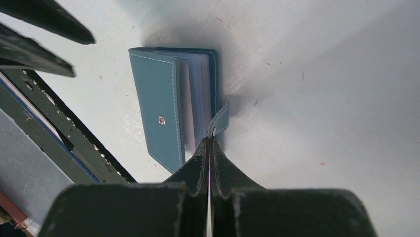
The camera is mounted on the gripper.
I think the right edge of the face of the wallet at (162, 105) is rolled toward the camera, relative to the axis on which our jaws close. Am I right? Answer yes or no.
Yes

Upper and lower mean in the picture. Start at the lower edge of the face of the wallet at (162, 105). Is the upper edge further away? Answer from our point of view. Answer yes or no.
No

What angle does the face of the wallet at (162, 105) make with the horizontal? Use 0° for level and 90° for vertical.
23 deg

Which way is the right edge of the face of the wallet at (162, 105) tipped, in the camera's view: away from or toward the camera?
Toward

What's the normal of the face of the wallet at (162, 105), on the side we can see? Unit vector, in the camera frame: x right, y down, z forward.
[-0.70, 0.26, -0.67]

